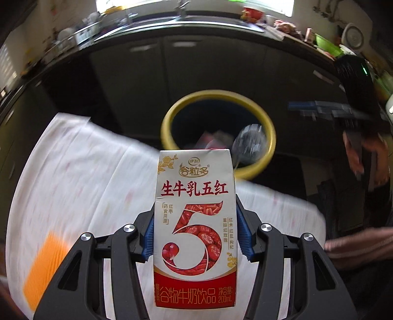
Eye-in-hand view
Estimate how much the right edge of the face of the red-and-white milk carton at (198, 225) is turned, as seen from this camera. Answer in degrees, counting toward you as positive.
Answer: 0
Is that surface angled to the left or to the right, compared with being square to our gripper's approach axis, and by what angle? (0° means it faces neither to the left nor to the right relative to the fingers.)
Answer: left by 3 degrees
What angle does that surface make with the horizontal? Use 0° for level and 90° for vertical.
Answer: 4 degrees
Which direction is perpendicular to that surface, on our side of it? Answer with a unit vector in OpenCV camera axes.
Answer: (-0.02, -0.45, -0.89)
